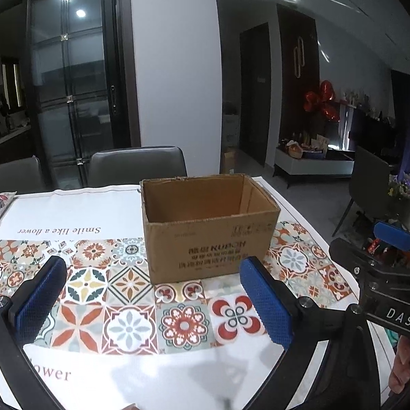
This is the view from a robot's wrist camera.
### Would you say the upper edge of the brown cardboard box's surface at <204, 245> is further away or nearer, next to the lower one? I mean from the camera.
nearer

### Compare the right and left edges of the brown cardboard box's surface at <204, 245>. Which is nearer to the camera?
left

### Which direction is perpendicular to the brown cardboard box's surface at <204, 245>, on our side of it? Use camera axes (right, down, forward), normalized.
(0.27, 0.55, -0.79)

